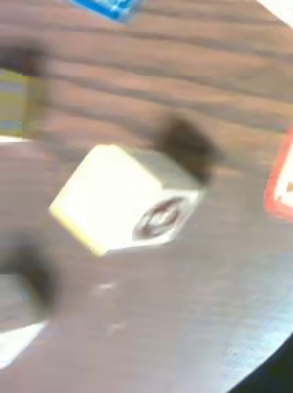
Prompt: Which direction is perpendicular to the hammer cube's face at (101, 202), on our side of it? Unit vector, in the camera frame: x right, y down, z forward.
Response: [-0.61, -0.08, -0.79]

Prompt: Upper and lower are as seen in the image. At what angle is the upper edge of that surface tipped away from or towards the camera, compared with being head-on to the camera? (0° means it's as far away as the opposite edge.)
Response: Away by 6 degrees.

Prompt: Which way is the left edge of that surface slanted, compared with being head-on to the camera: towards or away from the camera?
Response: Away.

